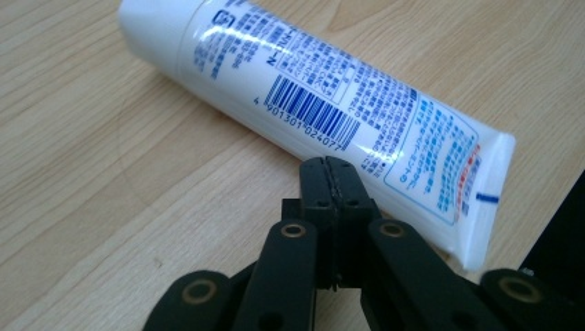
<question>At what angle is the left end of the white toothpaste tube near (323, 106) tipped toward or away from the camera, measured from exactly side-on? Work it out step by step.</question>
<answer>Ends: left (121, 3); right (523, 210)
Axis, right to left (right, down, forward): (-0.89, -0.45, -0.04)
Result: 3 deg toward the camera</answer>
